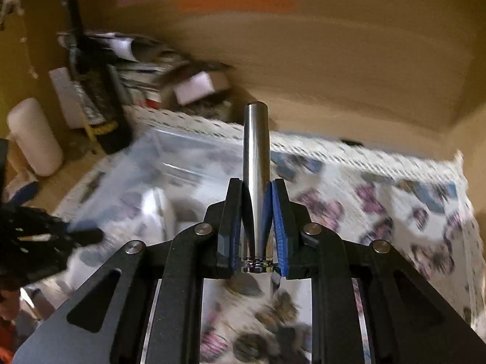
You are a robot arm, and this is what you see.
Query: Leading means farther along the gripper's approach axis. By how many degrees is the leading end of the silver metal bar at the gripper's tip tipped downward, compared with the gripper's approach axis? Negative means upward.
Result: -40
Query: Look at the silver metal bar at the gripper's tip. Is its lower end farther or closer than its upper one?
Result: closer
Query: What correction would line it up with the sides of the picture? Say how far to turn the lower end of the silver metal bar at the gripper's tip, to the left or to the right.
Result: turn it 2° left
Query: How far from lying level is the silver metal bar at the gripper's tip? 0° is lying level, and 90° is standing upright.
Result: 16°
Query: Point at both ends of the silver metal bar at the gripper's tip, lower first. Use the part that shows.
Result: column 260, row 272 and column 253, row 102
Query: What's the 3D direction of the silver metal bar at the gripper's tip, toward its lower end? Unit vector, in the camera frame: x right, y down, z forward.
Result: [0.01, 0.92, -0.39]
